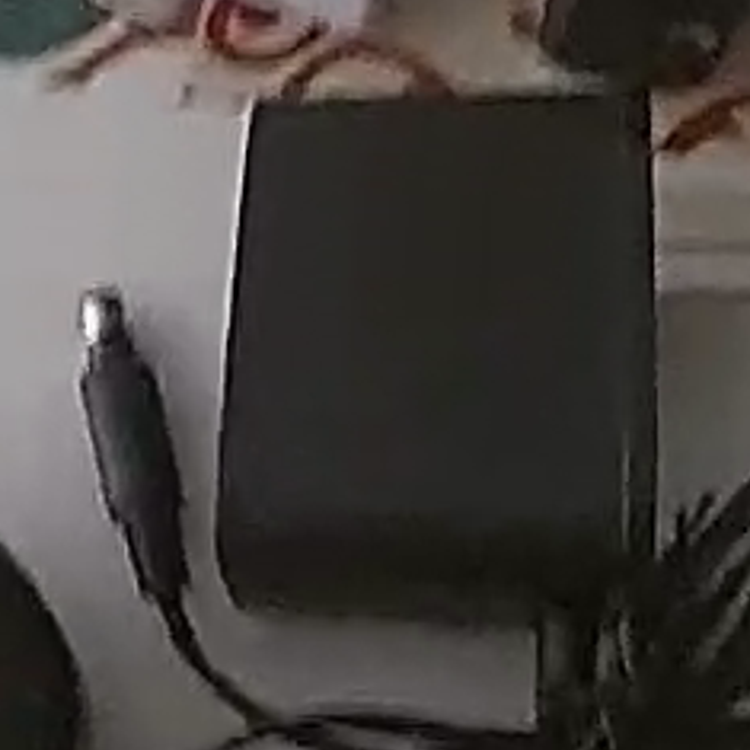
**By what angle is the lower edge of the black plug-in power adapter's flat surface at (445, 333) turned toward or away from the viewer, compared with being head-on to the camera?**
Toward by 24 degrees

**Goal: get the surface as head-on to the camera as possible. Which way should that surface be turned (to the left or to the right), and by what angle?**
Turn it right by 4 degrees

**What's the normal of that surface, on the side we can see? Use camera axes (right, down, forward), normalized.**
[-0.10, -0.38, -0.92]

